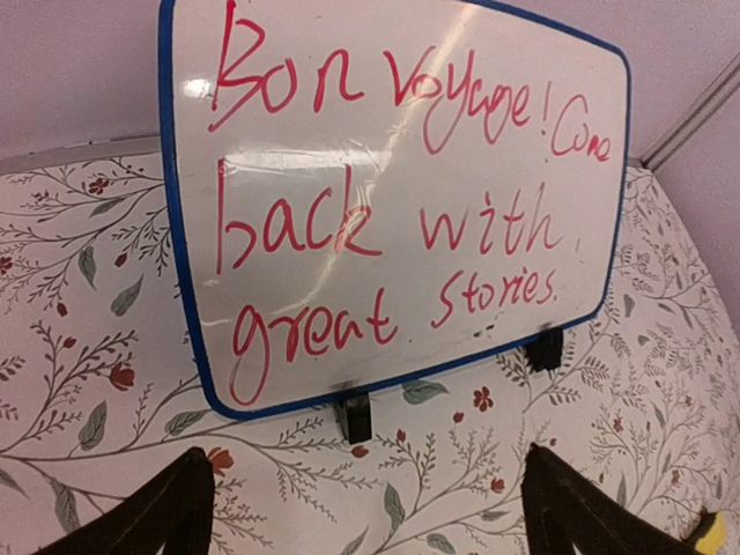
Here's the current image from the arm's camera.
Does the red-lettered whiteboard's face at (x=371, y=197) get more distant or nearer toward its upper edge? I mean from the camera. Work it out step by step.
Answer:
Normal (right, down, forward): [0.40, 0.33, -0.86]
Result: nearer
